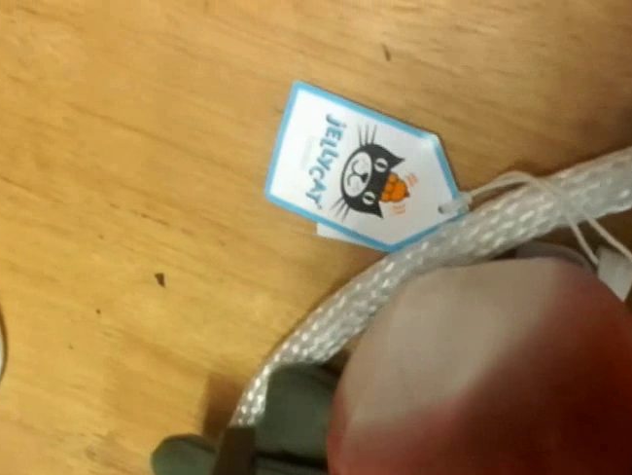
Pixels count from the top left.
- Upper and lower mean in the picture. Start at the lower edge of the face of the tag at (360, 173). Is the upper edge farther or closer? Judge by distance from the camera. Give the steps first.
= Normal (right, down, forward): [-0.29, 0.34, -0.90]
Result: Closer.
